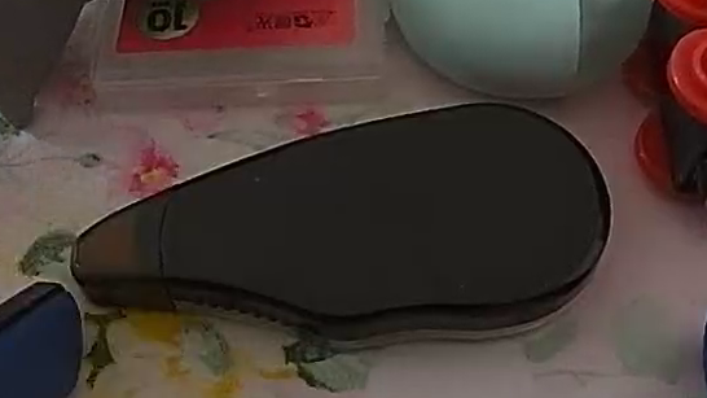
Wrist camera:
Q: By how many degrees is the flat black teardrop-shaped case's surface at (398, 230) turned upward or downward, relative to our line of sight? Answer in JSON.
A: {"direction": "up", "degrees": 29}
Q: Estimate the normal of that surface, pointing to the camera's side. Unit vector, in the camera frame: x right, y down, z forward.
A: [-0.03, -0.51, -0.86]
